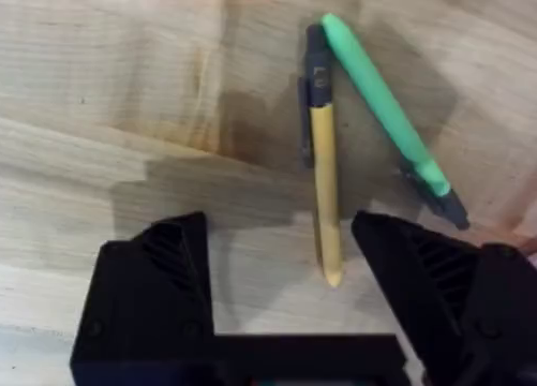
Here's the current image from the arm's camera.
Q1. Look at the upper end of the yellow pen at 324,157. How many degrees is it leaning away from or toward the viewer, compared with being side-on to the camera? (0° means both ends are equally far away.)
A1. 32° toward.

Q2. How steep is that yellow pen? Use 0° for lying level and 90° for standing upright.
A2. 1°.

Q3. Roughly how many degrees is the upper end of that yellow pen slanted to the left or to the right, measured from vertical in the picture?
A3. 4° left.

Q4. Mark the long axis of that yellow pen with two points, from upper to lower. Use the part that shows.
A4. 314,24 and 333,285

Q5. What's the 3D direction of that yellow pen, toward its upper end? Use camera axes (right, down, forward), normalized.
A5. (-0.14, -0.83, -0.54)

